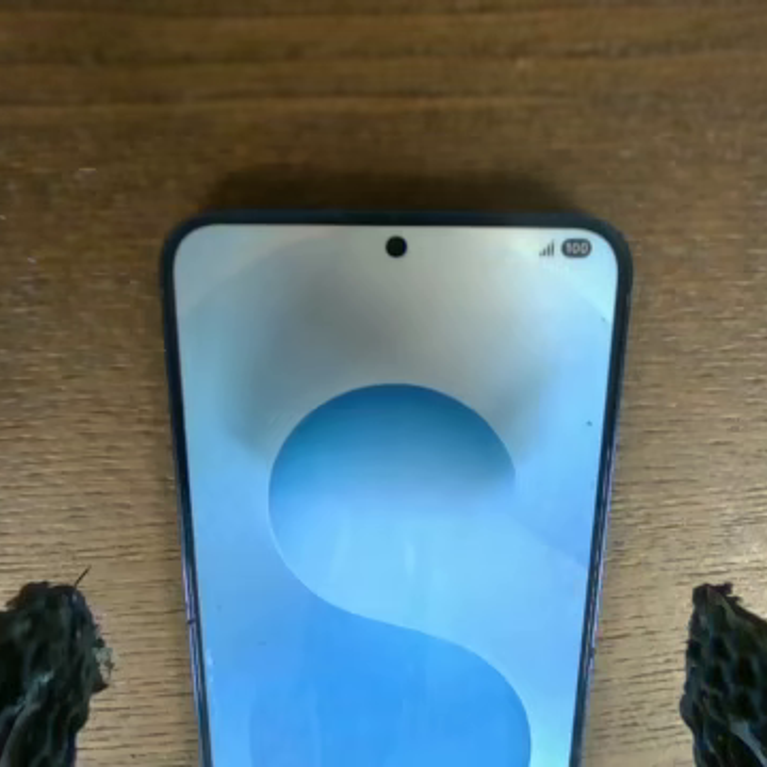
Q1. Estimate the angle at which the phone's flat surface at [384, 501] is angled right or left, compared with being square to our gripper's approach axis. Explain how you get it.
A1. Normal (right, down, forward): [-0.02, 0.24, -0.97]
Fingers: [0.03, -0.44, 0.90]
Result: 0°.

